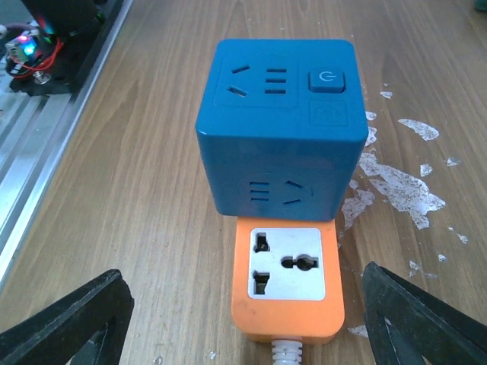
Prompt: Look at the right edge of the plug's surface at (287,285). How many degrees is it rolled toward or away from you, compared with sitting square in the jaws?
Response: 7° toward

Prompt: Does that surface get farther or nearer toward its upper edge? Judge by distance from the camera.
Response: farther

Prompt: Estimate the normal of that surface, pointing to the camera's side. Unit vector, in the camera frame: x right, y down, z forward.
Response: [-0.13, -0.54, -0.83]

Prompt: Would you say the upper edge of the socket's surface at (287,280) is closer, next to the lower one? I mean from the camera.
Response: no

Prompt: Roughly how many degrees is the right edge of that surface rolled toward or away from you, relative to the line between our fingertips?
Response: 7° toward

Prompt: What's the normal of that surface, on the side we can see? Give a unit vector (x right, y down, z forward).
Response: [-0.14, -0.54, -0.83]

